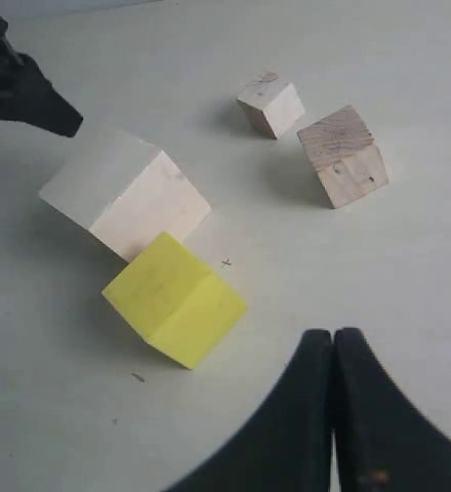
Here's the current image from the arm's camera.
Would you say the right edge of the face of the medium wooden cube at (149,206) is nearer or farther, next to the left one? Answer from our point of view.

Farther

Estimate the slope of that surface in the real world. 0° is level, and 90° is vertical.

84°

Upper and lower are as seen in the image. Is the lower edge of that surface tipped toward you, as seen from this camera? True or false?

False

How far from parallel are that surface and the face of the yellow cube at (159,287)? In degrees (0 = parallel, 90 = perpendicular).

85°

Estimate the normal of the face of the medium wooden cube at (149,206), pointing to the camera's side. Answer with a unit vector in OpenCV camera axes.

[0.68, 0.45, -0.58]

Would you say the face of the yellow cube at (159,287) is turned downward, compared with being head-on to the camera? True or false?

False

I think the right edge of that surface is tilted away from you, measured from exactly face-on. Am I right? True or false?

False

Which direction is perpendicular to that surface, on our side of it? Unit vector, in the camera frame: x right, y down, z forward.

[-0.43, -0.50, -0.75]

